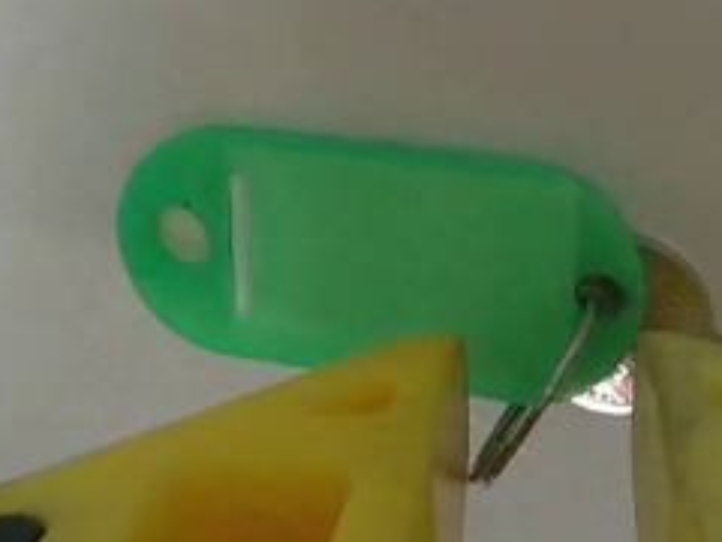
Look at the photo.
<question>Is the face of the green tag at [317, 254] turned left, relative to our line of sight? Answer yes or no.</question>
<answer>yes</answer>
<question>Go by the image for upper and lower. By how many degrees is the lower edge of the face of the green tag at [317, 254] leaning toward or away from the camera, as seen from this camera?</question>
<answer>25° away from the camera</answer>
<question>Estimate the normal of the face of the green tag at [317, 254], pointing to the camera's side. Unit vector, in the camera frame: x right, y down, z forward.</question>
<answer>(-0.38, 0.40, -0.83)</answer>
